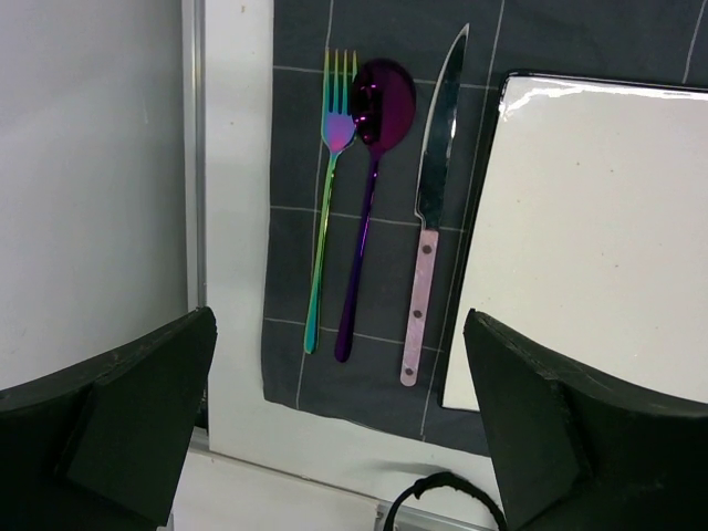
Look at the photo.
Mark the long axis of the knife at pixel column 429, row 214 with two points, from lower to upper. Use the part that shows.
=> column 408, row 386 and column 453, row 24
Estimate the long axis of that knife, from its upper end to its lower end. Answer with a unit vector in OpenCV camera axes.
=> x=-0.07, y=0.95, z=0.29
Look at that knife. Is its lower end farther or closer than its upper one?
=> farther
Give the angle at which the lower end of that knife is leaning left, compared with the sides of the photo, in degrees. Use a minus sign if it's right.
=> 7
